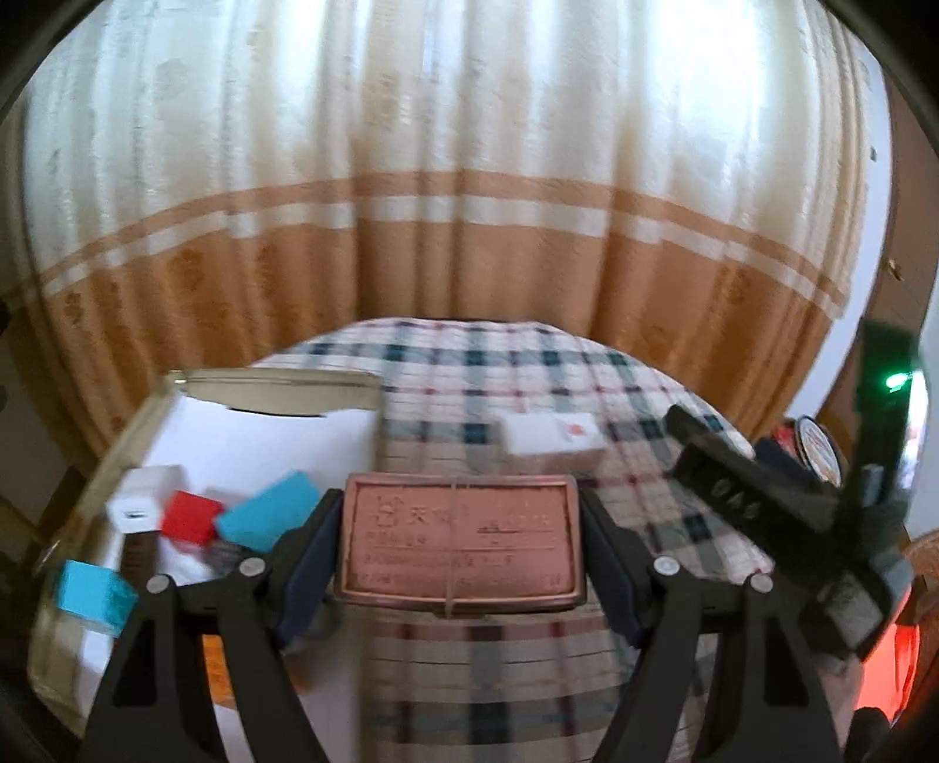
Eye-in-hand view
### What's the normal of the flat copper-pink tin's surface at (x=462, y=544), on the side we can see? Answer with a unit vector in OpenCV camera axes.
[0.00, -0.66, -0.75]

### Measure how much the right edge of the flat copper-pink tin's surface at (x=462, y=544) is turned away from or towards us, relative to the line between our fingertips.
2 degrees towards us.

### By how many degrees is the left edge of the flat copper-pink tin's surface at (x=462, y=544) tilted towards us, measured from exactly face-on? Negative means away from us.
-1

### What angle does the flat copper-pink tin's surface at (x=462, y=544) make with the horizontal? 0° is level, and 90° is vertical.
13 degrees.

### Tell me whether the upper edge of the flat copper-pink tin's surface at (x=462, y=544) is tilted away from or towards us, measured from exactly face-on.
Away from us.

